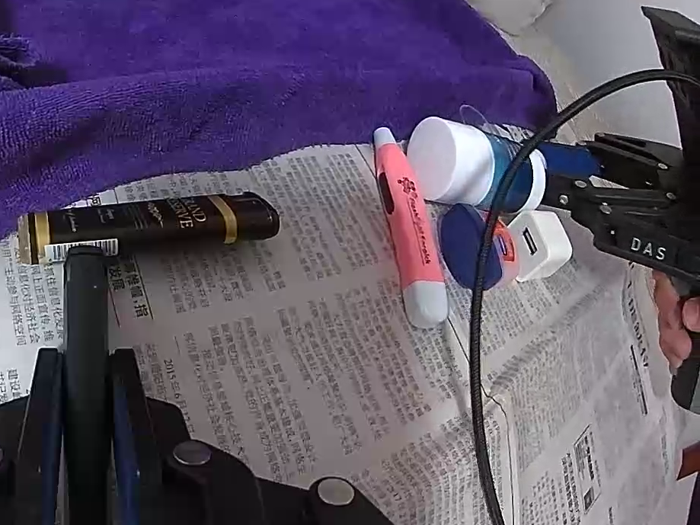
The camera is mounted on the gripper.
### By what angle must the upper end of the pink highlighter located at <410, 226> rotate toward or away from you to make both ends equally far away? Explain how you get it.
Ends: upper <381, 127>; lower <430, 328>
Axis, lower to upper (right, down, forward): (-0.14, -0.88, 0.45)
Result: Turn it 31° toward me

